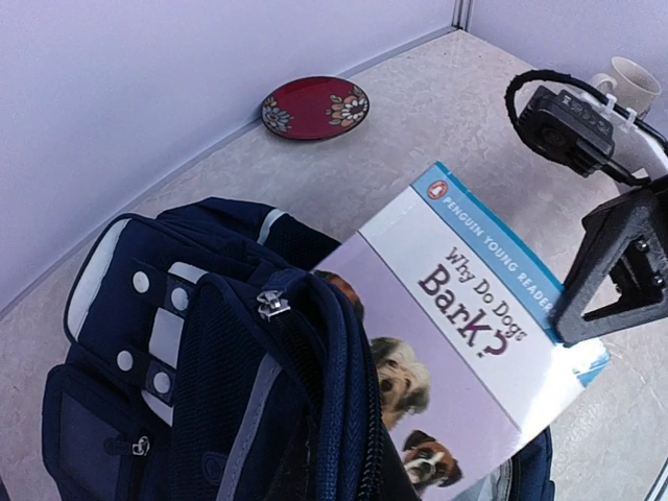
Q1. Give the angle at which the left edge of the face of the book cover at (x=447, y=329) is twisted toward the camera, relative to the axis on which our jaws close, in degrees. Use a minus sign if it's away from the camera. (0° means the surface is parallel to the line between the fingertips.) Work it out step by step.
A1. Normal (right, down, forward): [-0.37, -0.26, -0.89]
Line between the fingertips: [1.00, -0.02, -0.01]
Result: -21

